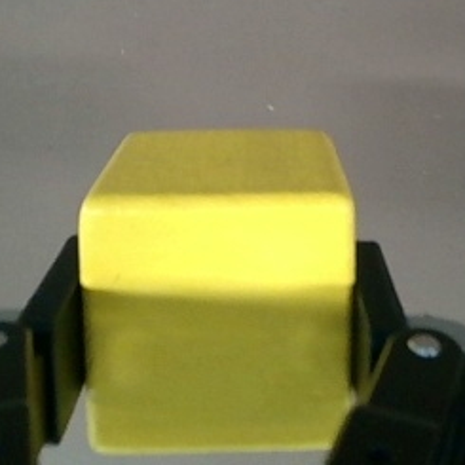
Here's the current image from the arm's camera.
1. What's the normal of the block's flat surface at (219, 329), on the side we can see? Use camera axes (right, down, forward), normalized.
(-0.03, 0.34, -0.94)
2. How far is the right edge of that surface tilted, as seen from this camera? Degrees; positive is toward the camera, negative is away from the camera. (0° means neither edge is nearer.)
3
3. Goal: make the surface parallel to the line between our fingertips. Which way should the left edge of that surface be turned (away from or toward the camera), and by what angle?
Turn it 1 degree away from the camera
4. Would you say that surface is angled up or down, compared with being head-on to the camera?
Down
